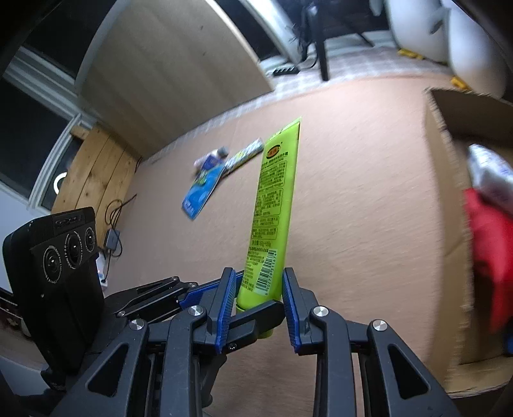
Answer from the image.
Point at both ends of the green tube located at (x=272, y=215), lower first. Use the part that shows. (x=256, y=314) and (x=285, y=116)
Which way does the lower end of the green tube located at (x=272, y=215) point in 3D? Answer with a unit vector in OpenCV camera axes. [-0.15, 0.98, -0.10]
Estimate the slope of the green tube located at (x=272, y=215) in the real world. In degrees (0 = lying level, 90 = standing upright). 14°
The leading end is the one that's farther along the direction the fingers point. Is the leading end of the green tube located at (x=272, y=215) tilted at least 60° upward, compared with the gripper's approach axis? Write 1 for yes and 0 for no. 1
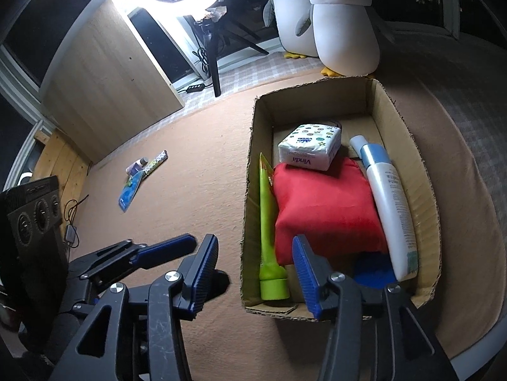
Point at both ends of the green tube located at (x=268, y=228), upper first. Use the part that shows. (x=263, y=154) and (x=272, y=301)
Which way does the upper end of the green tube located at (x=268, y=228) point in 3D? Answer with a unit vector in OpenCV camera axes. [-0.03, -0.88, 0.48]
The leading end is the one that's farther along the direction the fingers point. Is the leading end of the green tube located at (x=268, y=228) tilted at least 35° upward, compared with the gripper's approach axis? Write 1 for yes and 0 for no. 1
